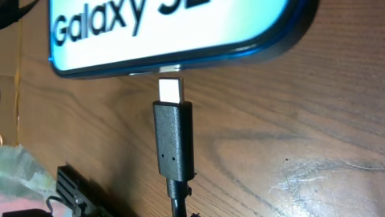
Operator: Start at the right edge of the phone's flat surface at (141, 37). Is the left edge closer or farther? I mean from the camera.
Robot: Farther.
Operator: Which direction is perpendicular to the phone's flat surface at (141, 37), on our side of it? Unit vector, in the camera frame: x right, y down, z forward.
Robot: [-0.59, 0.00, -0.81]
